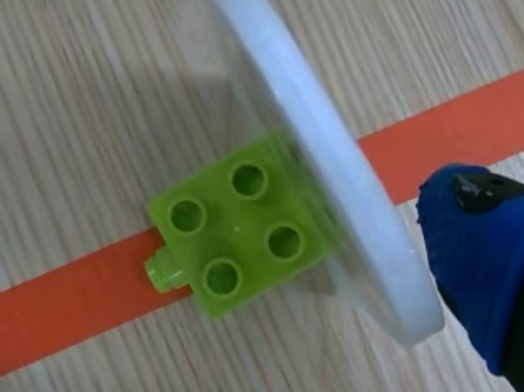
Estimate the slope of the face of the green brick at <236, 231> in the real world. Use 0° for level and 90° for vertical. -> 3 degrees
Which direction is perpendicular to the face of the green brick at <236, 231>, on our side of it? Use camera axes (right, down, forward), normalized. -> (0.03, -0.02, -1.00)
